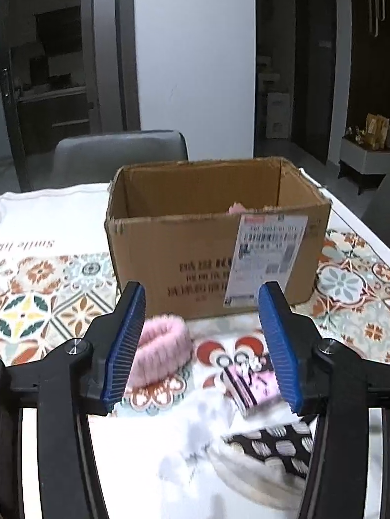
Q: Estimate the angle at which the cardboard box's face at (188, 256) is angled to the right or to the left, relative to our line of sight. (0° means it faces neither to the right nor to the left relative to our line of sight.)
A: to the right by 7 degrees
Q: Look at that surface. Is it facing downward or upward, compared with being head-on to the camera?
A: downward
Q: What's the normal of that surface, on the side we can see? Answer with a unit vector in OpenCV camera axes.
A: (0.12, 0.62, -0.77)
